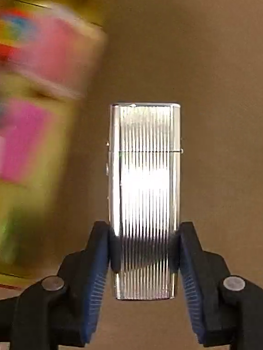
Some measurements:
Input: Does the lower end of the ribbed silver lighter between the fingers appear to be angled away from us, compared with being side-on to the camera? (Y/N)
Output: Y
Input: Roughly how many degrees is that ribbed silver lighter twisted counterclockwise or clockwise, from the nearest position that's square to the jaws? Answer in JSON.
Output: {"direction": "CCW", "degrees": 1}
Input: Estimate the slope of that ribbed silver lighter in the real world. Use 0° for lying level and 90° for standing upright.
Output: 15 degrees
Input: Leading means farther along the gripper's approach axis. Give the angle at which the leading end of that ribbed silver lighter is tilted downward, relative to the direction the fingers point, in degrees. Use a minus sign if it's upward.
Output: -75
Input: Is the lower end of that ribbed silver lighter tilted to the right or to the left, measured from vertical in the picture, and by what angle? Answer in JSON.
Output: {"direction": "none", "degrees": 0}
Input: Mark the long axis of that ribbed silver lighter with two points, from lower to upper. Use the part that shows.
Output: [144, 300] and [143, 103]
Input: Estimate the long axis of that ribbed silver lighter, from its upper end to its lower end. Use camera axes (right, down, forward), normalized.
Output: x=0.00, y=1.00, z=0.09
